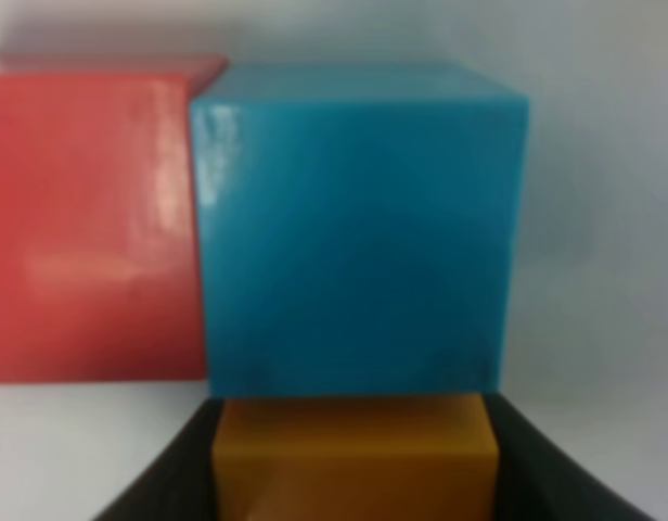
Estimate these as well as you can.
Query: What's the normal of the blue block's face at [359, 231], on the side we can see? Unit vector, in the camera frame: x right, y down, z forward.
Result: [0.02, 0.31, -0.95]
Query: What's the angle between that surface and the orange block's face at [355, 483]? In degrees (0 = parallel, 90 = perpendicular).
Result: 4°.
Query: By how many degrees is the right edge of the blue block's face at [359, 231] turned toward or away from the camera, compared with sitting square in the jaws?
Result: Toward by 2°.
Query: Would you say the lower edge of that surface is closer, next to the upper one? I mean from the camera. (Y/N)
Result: N
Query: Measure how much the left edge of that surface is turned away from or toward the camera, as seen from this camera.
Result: Toward by 3°.
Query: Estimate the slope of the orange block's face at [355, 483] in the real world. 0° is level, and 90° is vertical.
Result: 3°.
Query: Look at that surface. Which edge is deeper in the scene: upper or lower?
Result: Lower.
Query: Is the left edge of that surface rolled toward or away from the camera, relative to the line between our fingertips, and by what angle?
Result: Away by 2°.
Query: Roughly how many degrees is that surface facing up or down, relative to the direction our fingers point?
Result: Up by 1°.
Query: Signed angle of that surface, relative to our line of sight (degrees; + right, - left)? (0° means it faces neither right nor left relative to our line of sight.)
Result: 2
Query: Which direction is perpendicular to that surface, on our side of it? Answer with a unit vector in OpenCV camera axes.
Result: [0.00, 0.37, -0.93]
